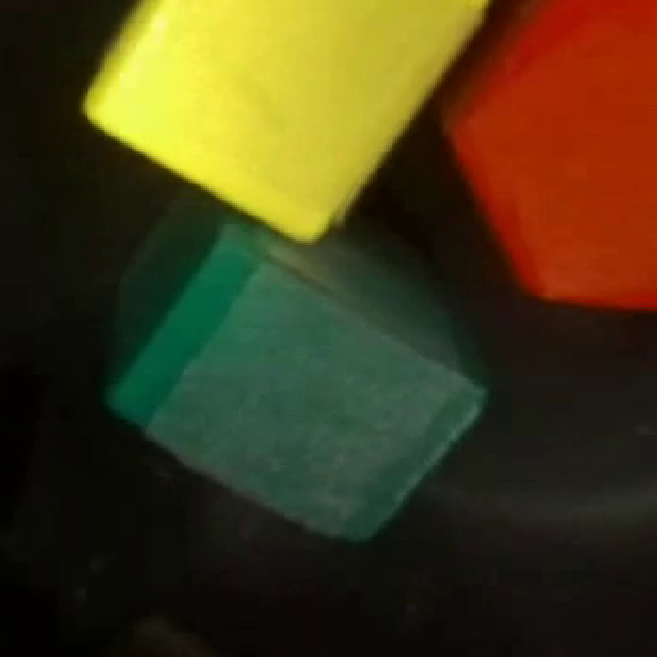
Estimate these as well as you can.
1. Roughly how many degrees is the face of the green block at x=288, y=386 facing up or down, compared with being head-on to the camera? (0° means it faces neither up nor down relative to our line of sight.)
28° down.
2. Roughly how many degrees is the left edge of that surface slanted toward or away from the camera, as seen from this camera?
1° toward the camera.
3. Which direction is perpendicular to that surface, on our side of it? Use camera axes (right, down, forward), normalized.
x=0.05, y=0.43, z=-0.90
